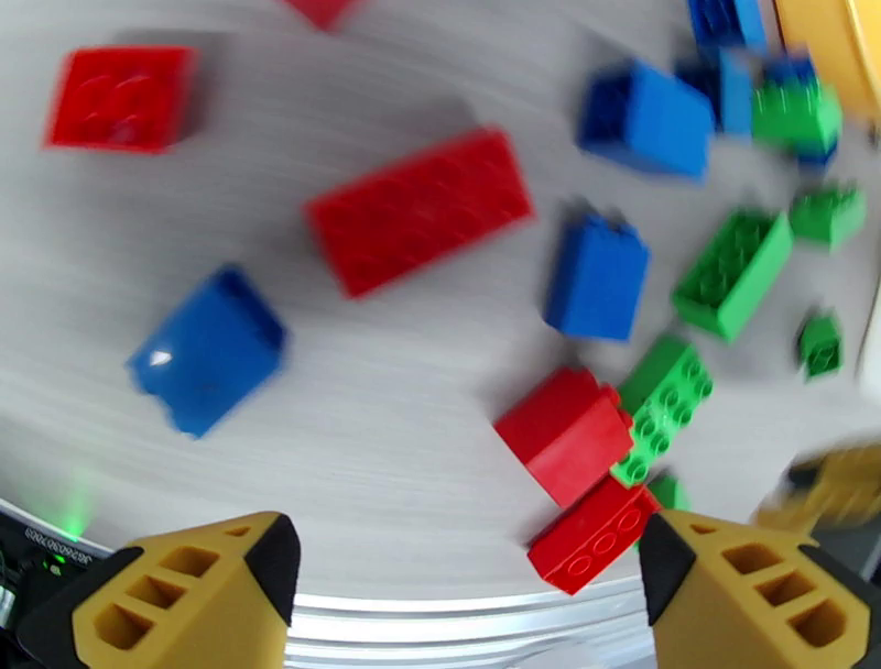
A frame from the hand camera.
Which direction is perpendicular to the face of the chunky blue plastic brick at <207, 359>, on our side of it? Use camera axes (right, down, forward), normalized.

x=0.26, y=0.25, z=-0.93

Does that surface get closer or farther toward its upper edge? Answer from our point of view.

closer

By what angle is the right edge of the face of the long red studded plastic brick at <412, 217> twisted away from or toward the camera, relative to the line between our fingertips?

16° away

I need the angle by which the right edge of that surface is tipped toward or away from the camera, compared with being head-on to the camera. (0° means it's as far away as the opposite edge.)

11° away

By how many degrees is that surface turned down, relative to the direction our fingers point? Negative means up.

-13

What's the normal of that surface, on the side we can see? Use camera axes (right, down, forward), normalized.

x=0.26, y=0.25, z=-0.93

